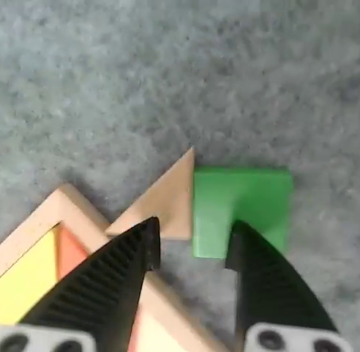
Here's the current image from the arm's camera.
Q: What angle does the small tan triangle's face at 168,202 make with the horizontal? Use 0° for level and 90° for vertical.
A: 1 degree
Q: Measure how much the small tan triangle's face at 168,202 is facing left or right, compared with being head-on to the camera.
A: 11 degrees left
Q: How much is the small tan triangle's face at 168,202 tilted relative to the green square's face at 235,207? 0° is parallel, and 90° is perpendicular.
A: 0 degrees
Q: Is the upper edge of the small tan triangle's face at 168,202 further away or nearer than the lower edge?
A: Nearer
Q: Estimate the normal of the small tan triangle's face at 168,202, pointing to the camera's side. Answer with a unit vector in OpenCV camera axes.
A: [-0.15, 0.27, -0.95]
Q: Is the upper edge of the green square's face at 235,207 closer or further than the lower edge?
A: Closer
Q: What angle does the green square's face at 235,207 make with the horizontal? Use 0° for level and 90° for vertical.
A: 1 degree
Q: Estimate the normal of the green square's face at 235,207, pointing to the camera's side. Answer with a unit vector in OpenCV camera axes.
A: [-0.15, 0.27, -0.95]
